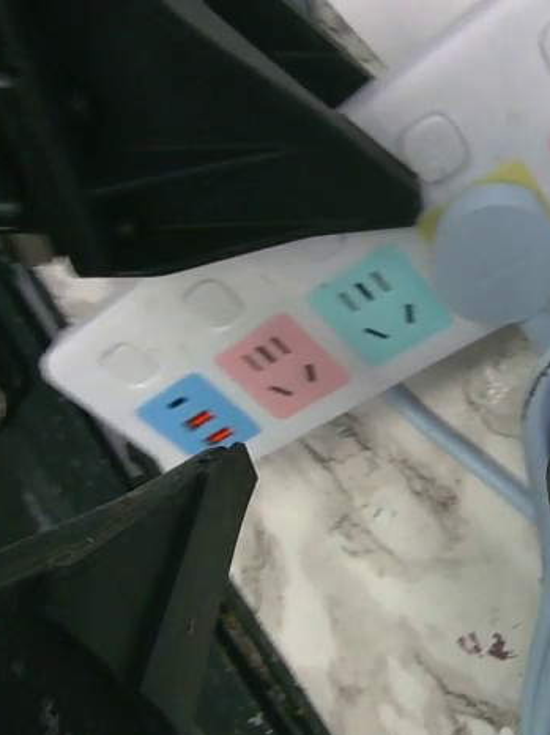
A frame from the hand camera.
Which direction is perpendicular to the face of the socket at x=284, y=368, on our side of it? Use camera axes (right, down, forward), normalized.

x=-0.21, y=0.61, z=-0.76

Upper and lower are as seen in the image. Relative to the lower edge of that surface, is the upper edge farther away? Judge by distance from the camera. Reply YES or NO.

NO

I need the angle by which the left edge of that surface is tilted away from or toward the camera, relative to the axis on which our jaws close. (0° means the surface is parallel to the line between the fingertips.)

2 deg away from the camera

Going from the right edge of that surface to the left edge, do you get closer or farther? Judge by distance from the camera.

Farther

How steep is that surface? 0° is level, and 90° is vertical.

42 deg

